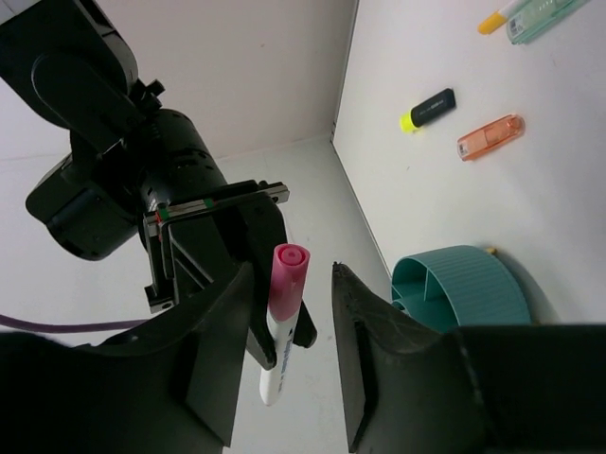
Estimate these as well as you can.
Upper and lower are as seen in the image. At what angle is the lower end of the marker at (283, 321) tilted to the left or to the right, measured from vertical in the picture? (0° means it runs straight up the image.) to the left by 6°
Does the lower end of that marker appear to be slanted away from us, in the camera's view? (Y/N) Y
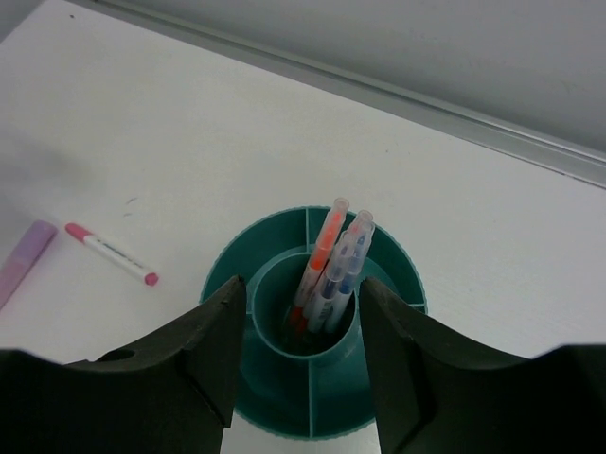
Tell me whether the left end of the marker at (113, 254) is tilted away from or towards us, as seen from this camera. away from us
